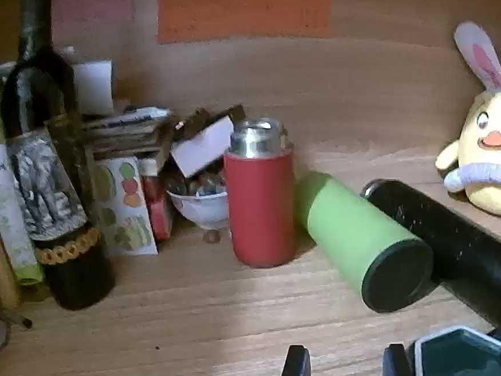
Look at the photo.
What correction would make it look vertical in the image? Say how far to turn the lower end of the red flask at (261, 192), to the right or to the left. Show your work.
Ends: lower (269, 266); upper (256, 118)
Result: turn it to the left by 5 deg
